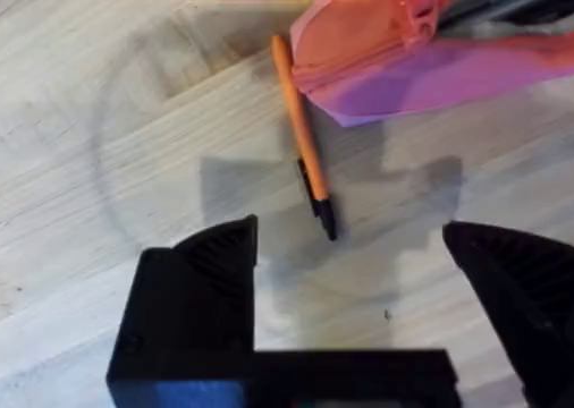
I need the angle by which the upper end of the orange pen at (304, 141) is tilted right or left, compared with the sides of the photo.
left by 15 deg

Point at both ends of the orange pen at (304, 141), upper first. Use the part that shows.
(275, 35) and (331, 240)

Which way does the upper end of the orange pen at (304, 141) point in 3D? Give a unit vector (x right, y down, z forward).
x=-0.27, y=-0.93, z=-0.25

